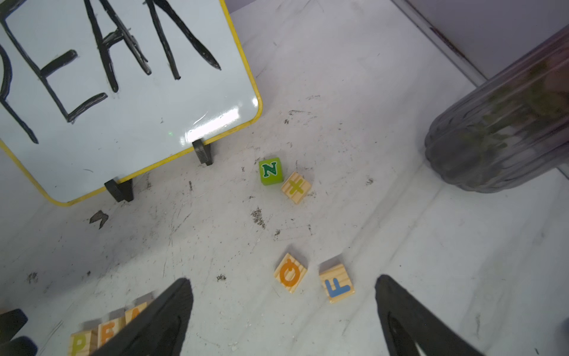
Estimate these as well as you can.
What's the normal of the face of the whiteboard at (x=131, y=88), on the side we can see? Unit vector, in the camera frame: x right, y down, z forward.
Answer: x=0.08, y=0.35, z=-0.93
